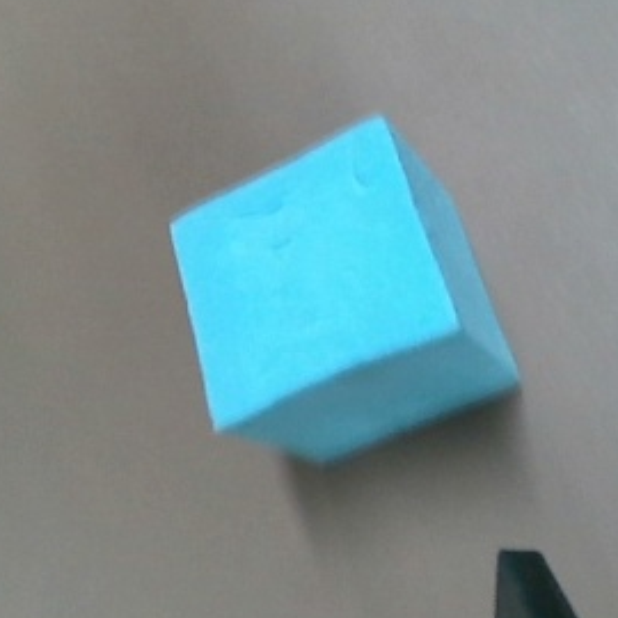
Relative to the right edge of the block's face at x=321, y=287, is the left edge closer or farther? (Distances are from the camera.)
farther
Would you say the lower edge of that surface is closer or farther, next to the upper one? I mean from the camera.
closer
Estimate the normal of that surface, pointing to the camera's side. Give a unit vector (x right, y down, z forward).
(-0.40, -0.26, -0.88)
